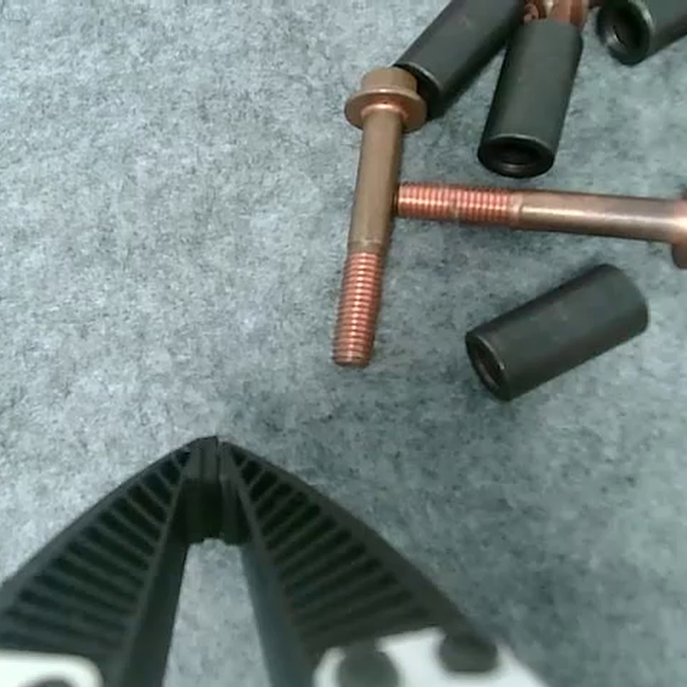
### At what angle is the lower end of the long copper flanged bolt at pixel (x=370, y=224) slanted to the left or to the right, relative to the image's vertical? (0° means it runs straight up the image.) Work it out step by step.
Ends: lower (x=352, y=366); upper (x=390, y=67)
Result: 7 degrees to the left

